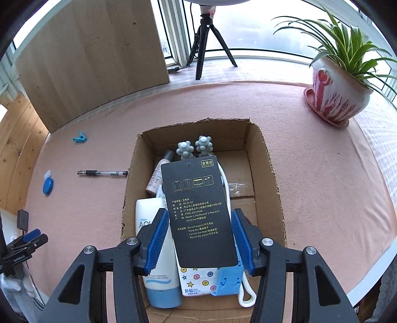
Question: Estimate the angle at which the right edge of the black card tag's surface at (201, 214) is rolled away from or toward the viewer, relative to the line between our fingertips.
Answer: 4 deg toward the viewer

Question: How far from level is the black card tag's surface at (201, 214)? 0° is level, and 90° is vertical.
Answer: 13 deg

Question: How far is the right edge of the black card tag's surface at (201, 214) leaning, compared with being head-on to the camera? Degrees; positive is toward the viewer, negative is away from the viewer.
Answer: 3

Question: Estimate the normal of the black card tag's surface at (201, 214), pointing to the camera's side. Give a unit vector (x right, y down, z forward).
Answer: x=-0.07, y=-0.29, z=-0.95

